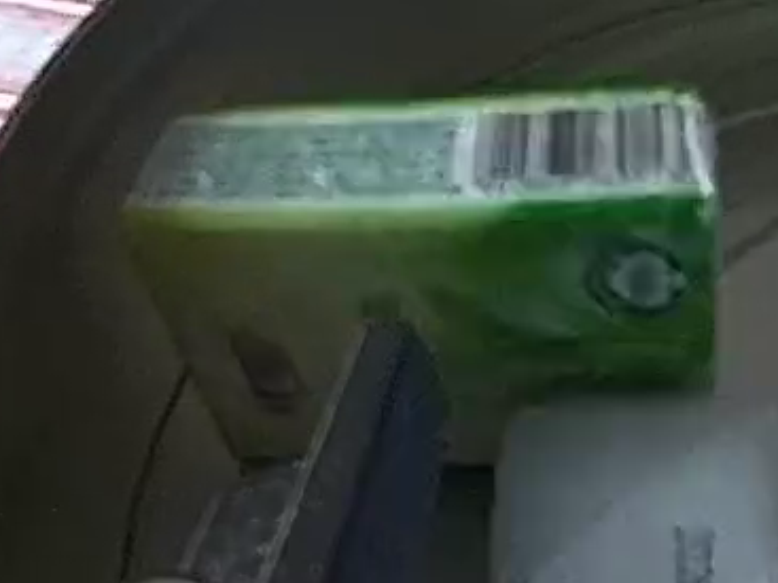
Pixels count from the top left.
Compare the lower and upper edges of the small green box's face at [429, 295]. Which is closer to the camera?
The upper edge
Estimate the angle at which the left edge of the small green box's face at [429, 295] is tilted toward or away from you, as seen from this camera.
14° away from me
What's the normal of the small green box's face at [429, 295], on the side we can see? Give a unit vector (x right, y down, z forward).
[-0.21, 0.65, -0.73]
